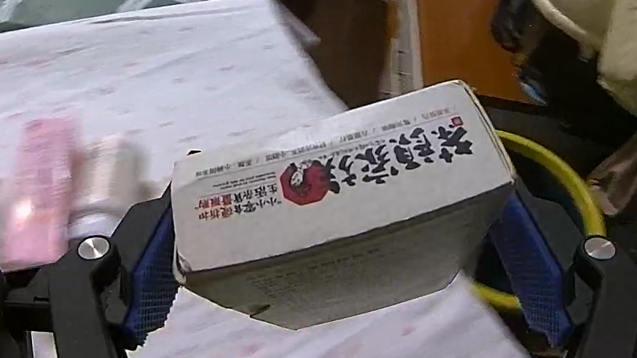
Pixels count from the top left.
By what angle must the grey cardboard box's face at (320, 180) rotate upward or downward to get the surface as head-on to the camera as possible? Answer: Turn it 21° down.
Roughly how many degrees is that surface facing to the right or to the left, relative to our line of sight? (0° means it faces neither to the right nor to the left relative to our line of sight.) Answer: 9° left.
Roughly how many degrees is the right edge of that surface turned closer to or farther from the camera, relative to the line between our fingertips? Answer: 8° closer.
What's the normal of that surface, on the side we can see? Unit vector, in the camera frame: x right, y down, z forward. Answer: x=-0.16, y=-0.36, z=-0.92
